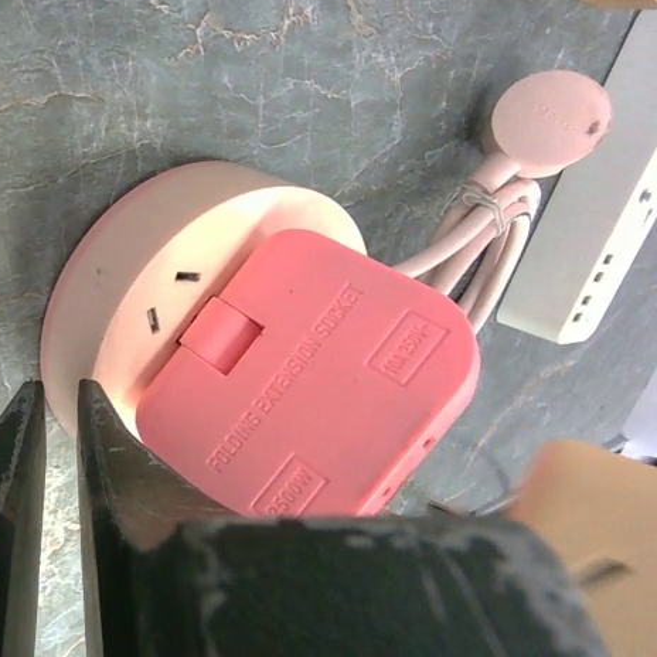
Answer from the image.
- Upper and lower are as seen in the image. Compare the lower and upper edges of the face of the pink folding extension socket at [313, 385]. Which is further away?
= Upper.
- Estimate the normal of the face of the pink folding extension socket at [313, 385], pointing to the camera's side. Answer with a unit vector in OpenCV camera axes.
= x=-0.05, y=-0.36, z=-0.93
